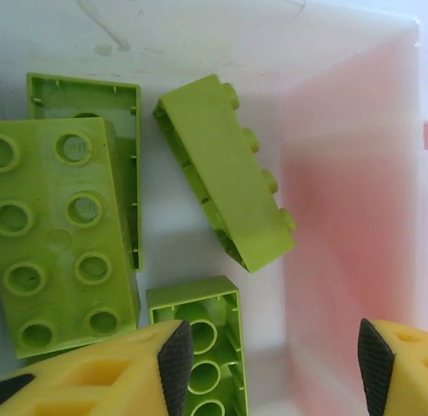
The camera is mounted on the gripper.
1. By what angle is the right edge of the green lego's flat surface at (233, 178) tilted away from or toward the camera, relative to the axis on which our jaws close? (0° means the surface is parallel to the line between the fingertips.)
22 degrees away
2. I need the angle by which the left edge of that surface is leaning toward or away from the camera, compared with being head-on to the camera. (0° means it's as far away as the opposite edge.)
15 degrees toward
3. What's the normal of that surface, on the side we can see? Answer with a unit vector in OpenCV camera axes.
[0.21, 0.09, -0.97]
